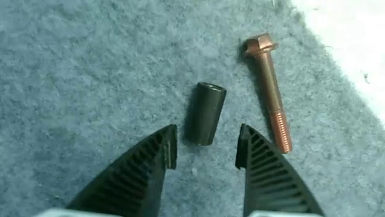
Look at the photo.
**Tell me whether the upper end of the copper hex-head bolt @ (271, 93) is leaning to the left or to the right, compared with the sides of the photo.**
To the left.

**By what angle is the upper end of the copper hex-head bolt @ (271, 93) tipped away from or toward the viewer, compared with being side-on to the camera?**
Toward the viewer by 19°.

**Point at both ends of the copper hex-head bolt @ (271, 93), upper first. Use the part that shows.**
(257, 35) and (285, 153)

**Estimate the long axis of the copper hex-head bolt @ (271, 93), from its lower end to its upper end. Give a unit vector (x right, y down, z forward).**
[-0.29, -0.91, -0.29]

